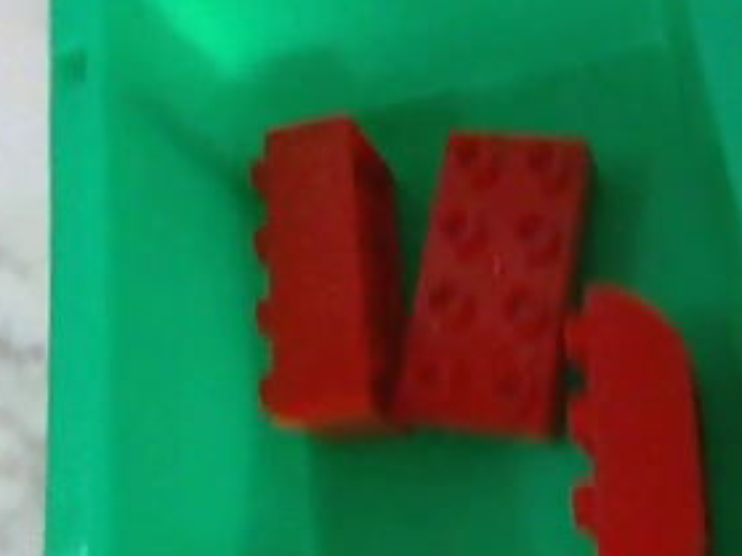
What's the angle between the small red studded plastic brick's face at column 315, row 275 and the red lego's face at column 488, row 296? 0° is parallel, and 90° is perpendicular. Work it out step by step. Normal (right, down, forward): x=-0.34, y=-0.28, z=-0.90
Other normal: x=-0.27, y=-0.29, z=-0.92
Result: 5°.
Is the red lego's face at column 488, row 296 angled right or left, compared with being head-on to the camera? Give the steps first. Normal (right, down, forward): x=-0.27, y=-0.29, z=-0.92
Result: Left.
